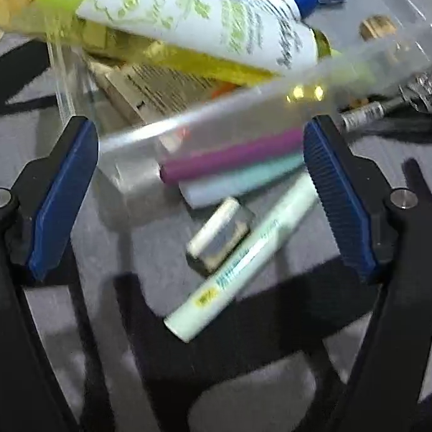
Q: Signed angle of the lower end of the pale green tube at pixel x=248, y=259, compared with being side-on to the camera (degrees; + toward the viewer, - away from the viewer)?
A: 10
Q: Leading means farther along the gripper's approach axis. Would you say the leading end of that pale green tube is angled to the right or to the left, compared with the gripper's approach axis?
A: to the right
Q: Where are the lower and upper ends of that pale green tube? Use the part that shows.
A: x=174, y=334 and x=315, y=177
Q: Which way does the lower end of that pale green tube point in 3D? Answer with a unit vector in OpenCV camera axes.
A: [-0.66, 0.73, -0.19]
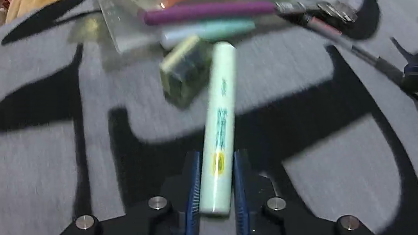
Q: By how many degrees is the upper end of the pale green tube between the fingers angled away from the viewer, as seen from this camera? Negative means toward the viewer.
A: 29
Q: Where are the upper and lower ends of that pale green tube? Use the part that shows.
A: x=224, y=42 and x=214, y=214
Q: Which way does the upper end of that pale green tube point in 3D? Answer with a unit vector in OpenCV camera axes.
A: [0.07, -0.88, 0.46]
